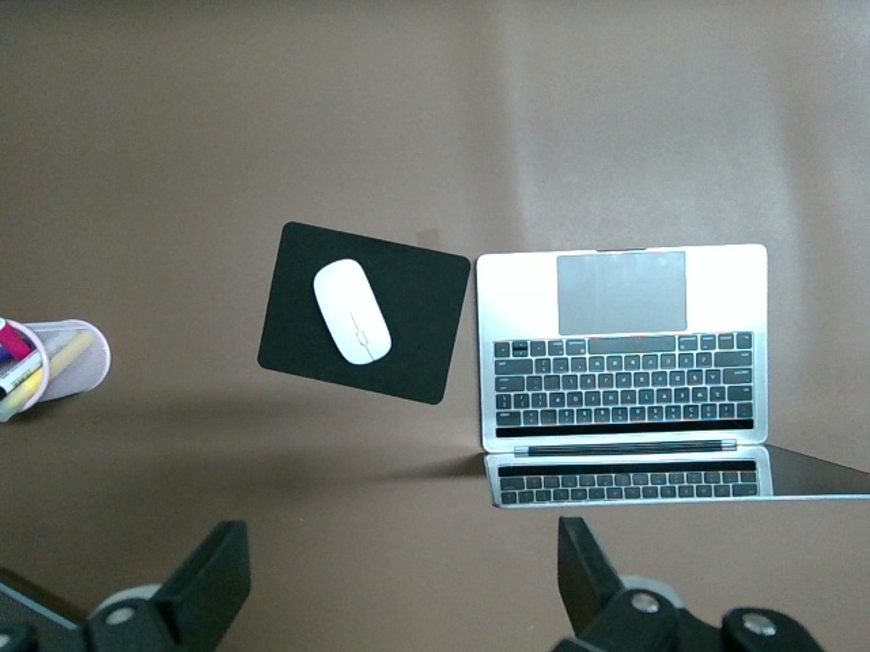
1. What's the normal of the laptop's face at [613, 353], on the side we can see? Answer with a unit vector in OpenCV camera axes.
(-0.04, 0.03, -1.00)
